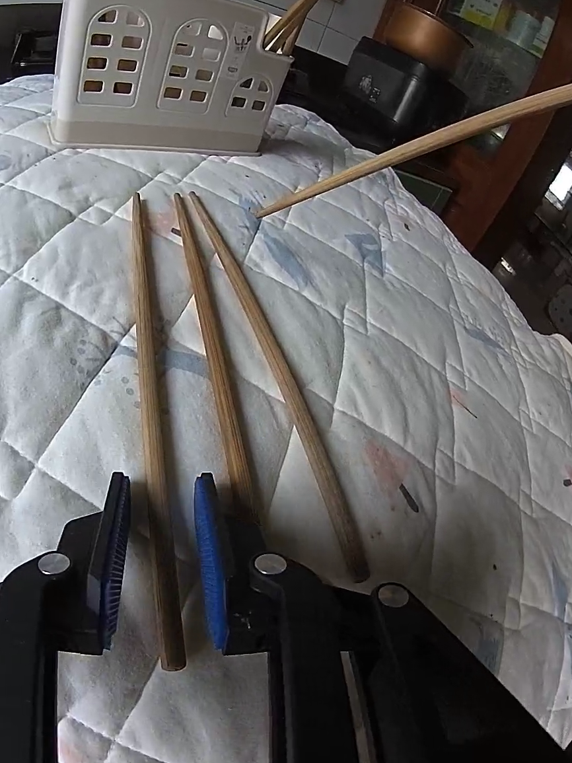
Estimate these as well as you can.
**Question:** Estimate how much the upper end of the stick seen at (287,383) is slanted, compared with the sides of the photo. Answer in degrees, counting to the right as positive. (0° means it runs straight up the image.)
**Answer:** -24

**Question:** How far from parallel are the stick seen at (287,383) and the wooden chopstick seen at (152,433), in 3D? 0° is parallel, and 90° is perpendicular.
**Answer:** 8 deg.

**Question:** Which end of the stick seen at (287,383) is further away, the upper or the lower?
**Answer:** Upper.

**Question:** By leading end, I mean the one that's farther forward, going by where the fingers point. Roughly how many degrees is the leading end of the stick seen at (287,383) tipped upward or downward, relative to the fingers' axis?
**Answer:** Up by 41 deg.

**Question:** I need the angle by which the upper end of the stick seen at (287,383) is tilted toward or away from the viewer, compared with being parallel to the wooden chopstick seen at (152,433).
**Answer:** Toward by 4 deg.

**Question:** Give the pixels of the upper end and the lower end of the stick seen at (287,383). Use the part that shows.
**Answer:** (191,193) and (362,581)

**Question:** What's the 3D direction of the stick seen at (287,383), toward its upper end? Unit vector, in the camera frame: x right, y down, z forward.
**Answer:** (-0.37, -0.81, 0.45)

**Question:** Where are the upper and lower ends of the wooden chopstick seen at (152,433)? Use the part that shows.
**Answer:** (136,193) and (172,671)

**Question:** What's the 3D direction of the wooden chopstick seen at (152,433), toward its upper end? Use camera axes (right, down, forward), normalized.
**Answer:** (-0.24, -0.83, 0.51)

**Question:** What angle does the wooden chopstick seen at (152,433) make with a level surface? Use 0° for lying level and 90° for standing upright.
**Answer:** 1 deg.

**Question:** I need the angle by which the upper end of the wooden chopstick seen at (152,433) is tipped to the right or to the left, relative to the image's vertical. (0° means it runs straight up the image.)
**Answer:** Left by 4 deg.

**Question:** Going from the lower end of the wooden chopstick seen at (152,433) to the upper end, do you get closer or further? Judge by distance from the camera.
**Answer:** Further.

